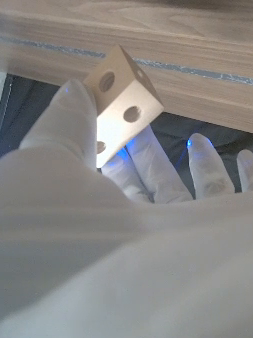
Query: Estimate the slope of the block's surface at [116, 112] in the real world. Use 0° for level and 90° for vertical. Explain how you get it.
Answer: Normal (right, down, forward): x=0.16, y=0.67, z=-0.72
Up: x=-0.26, y=0.96, z=0.06
Result: 56 degrees
